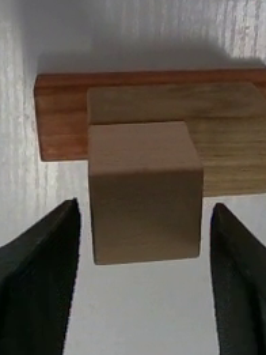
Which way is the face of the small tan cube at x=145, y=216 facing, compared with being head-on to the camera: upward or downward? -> down
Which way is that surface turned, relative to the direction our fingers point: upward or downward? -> up
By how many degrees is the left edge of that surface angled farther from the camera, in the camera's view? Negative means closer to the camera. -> -6
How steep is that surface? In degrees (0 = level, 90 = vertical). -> 2°
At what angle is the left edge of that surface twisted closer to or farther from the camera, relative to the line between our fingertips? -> 7° closer
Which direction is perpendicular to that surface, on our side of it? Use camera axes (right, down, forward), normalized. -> (0.06, 0.48, -0.87)
